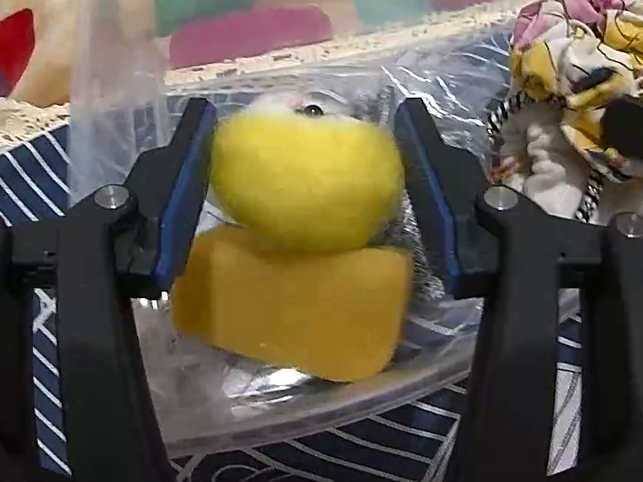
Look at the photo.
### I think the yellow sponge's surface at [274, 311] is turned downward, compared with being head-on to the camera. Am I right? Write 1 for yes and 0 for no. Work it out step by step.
Normal (right, down, forward): [-0.30, 0.14, -0.94]
Result: 1

